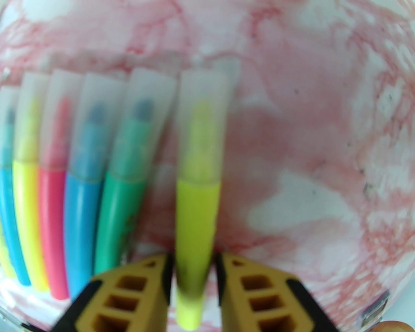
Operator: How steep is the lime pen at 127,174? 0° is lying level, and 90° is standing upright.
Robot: 10°
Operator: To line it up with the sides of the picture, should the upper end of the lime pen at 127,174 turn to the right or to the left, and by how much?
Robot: turn it left by 14°
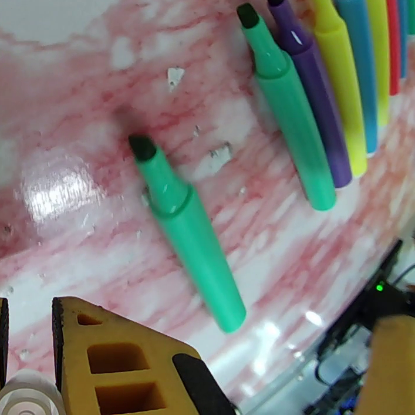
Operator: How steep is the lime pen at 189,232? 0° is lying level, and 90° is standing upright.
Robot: 4°
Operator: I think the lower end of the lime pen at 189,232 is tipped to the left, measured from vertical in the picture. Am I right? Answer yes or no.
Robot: no
